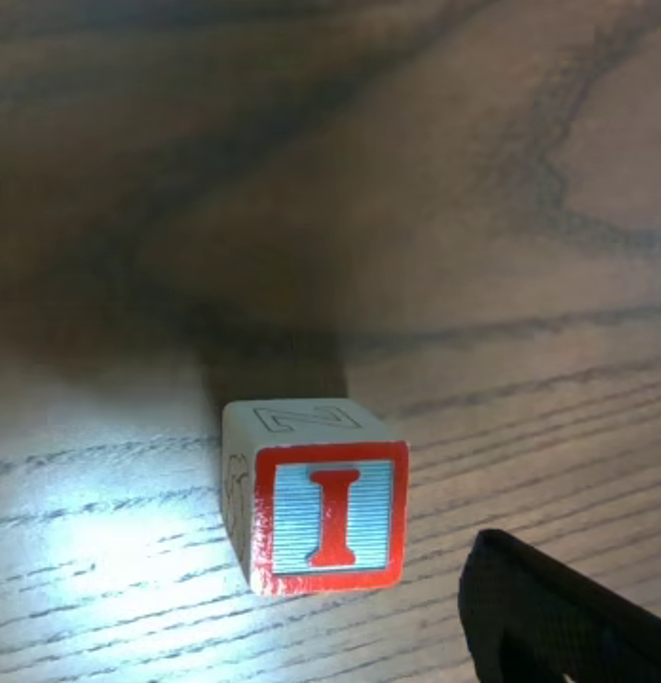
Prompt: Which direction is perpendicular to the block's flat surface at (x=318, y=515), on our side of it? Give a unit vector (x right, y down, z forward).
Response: (0.30, 0.21, -0.93)

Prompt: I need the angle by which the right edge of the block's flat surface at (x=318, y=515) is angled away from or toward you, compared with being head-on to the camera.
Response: 17° away.

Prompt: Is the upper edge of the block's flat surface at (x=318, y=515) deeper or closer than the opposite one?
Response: Closer.

